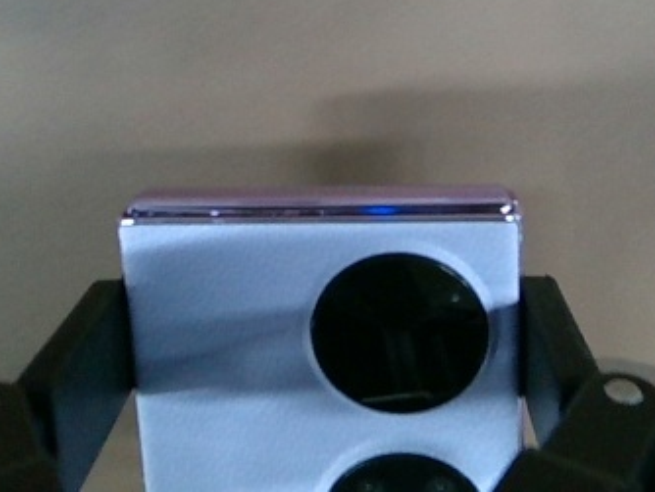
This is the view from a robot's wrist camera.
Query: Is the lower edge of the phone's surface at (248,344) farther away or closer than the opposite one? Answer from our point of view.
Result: Farther away.
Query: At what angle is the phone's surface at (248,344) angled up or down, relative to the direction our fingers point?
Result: 0 degrees.
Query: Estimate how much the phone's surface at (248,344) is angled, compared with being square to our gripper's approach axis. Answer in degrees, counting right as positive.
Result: -3
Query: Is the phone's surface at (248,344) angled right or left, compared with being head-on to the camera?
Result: Left.
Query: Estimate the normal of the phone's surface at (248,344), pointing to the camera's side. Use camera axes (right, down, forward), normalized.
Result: x=-0.11, y=0.40, z=-0.91
